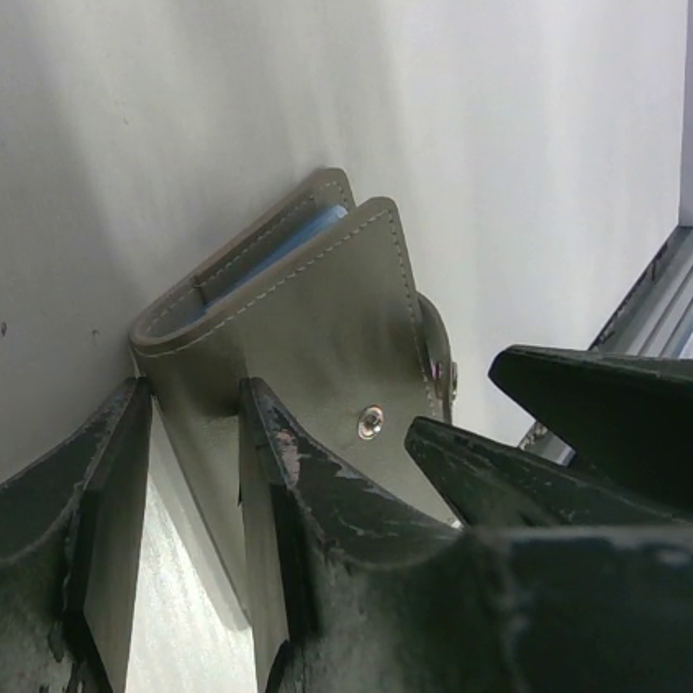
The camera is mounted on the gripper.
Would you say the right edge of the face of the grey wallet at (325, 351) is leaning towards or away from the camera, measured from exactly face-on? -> Away
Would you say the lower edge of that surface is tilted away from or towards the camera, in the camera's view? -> Away
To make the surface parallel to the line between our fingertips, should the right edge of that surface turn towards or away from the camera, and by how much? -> Turn it towards the camera by 30°
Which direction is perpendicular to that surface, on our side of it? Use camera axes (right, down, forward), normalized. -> (0.67, 0.27, -0.69)
